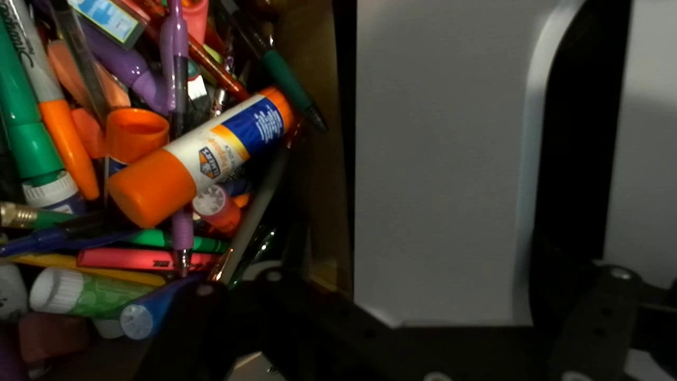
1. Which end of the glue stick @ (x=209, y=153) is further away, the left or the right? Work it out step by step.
Ends: left (x=120, y=209); right (x=289, y=103)
Axis, right to left (right, down, forward): [-0.60, 0.55, -0.58]
Result: The right end
